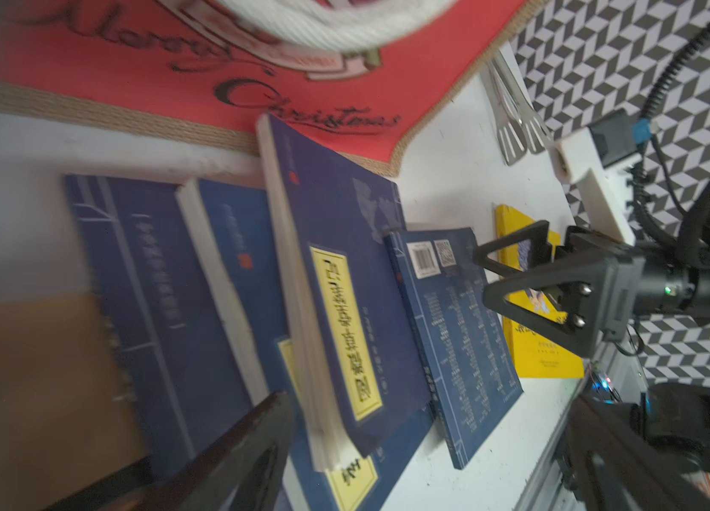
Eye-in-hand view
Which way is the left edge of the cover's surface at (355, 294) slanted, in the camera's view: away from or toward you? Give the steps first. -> Normal (right, down, forward): [0.70, -0.33, -0.63]
Result: Toward me
